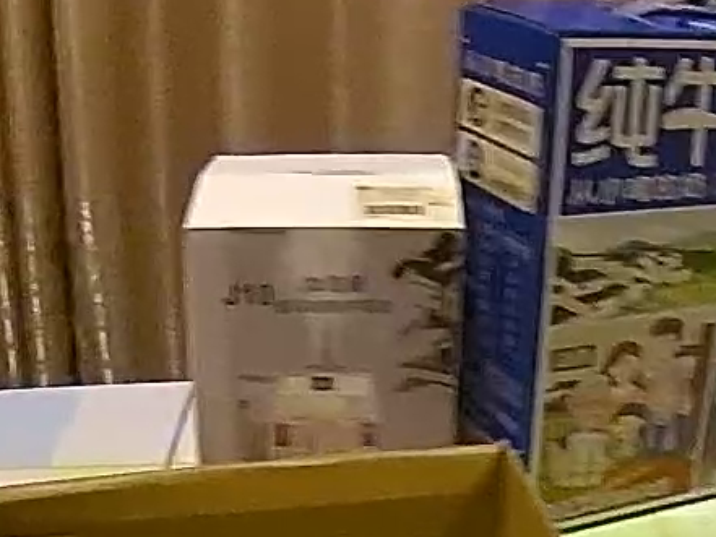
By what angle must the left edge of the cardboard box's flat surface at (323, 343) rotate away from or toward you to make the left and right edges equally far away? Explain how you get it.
Normal (right, down, forward): x=0.00, y=0.34, z=-0.94
Result: turn it 2° toward me
